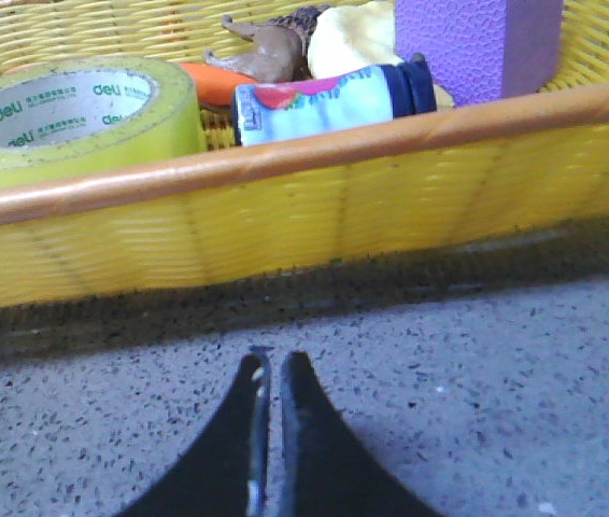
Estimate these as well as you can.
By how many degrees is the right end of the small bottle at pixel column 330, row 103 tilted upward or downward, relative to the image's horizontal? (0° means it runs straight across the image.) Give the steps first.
Ends: right column 434, row 83; left column 232, row 122
Result: 11° up.
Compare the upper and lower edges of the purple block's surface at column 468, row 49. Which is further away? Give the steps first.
Normal (right, down, forward): [-0.67, 0.50, -0.54]
Result: Lower.
